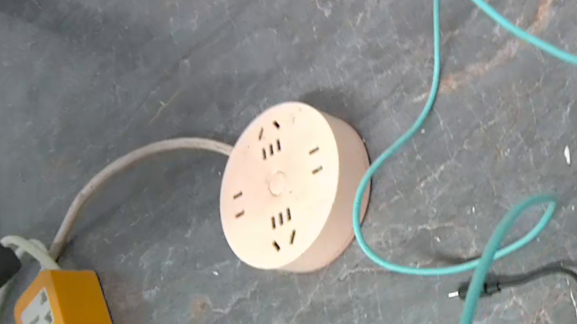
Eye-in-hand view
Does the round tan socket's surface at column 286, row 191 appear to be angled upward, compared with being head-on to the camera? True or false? true
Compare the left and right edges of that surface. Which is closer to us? right
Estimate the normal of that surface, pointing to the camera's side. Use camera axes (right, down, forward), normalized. x=-0.74, y=-0.24, z=-0.63
